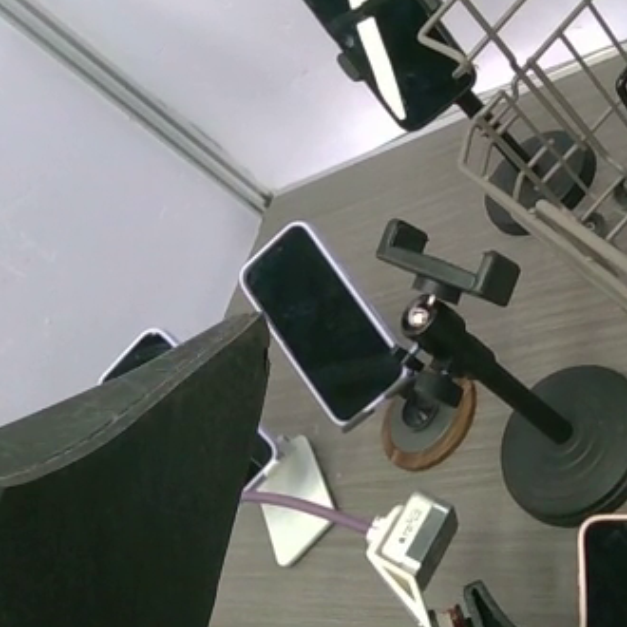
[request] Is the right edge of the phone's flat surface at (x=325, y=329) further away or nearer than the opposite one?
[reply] nearer
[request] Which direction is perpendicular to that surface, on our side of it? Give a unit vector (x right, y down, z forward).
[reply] [-0.48, 0.03, -0.88]
